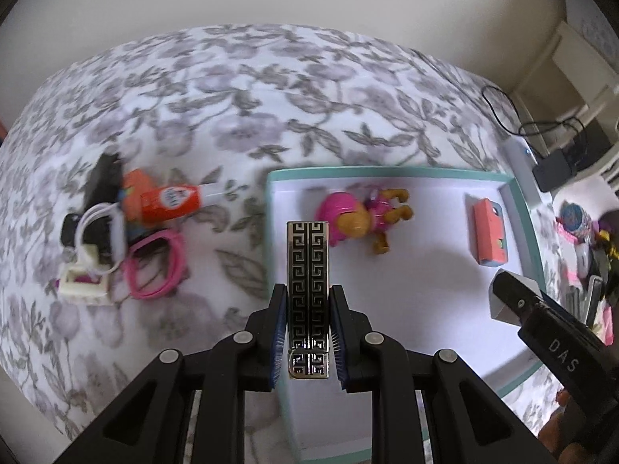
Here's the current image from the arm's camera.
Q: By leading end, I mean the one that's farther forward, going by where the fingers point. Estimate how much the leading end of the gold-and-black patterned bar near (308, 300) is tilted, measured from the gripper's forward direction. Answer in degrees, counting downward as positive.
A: -64
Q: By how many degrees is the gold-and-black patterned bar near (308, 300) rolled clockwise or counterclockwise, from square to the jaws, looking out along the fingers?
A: 0 degrees
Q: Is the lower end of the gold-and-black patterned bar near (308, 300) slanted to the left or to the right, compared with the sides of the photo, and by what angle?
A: 0 degrees
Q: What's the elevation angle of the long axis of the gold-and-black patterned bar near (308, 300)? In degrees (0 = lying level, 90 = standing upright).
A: 9 degrees
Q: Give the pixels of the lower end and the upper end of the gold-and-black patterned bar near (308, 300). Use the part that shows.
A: (308, 378) and (309, 221)
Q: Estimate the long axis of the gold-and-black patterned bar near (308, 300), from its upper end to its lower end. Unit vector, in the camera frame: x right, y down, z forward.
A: x=0.00, y=0.99, z=-0.16
